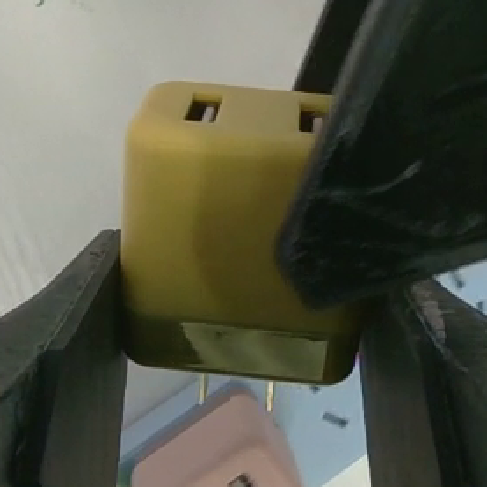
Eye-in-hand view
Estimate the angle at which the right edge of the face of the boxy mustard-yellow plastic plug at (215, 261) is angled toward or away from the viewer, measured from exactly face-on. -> 7° toward
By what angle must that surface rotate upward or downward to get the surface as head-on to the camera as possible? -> Turn it 27° up
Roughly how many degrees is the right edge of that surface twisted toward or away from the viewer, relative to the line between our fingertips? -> 4° toward
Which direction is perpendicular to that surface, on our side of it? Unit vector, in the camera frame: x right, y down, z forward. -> [-0.08, 0.44, -0.90]
